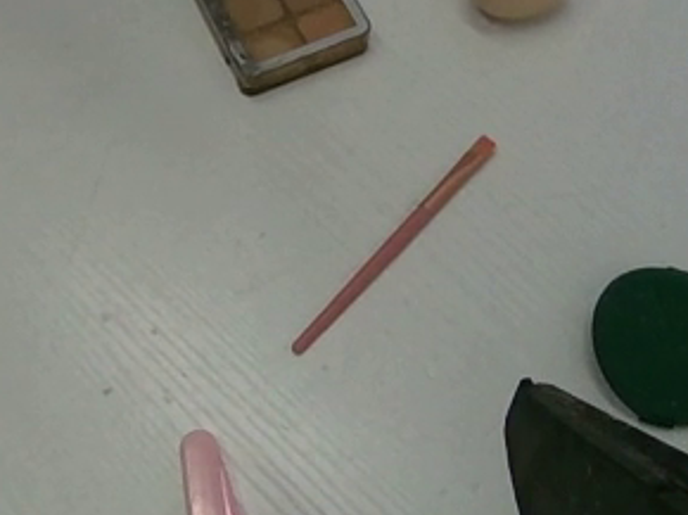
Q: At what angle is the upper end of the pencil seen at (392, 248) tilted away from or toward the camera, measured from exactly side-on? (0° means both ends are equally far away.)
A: Away from the camera by 21°
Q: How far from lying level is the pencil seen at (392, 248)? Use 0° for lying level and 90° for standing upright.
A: 1°
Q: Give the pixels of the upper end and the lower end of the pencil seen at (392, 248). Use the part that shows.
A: (491, 138) and (295, 353)
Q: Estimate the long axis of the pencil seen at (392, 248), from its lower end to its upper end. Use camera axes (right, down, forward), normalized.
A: (0.64, -0.70, 0.32)
